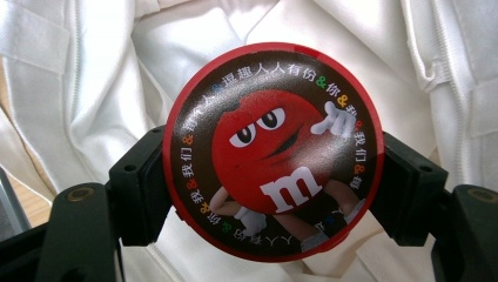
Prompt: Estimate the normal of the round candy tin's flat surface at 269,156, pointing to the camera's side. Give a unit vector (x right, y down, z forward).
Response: x=0.01, y=0.10, z=-1.00

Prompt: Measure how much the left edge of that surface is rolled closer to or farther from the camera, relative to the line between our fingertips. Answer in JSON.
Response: {"direction": "none", "degrees": 0}

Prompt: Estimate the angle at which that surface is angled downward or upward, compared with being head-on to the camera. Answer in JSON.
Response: {"direction": "down", "degrees": 9}

